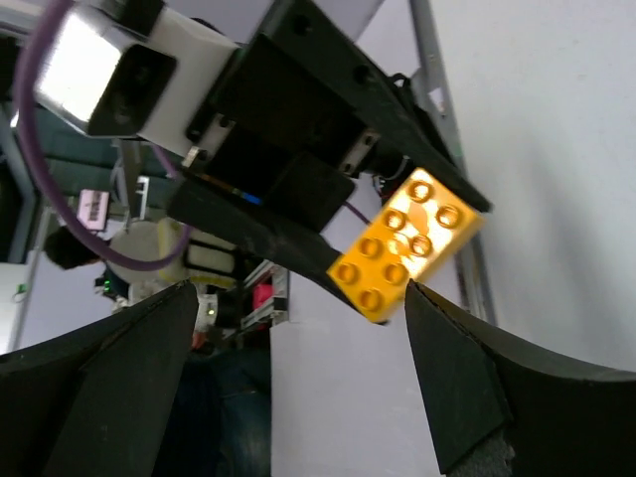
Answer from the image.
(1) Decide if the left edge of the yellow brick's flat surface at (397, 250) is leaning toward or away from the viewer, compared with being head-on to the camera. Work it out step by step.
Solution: Normal (right, down, forward): x=-0.54, y=-0.10, z=-0.84
Result: Away
